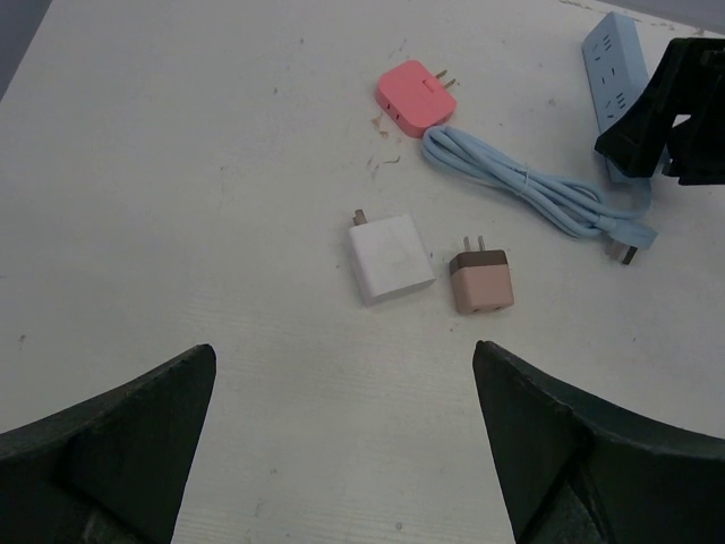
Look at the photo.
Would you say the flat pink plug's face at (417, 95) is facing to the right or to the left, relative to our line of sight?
to the right
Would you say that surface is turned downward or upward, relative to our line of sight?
upward
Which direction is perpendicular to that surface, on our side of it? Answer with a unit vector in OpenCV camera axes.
x=0.14, y=-0.29, z=-0.95
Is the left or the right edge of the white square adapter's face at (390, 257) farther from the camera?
the right edge
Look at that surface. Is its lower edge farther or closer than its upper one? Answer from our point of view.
closer
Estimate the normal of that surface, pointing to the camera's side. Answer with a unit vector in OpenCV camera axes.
x=0.17, y=-0.31, z=-0.94
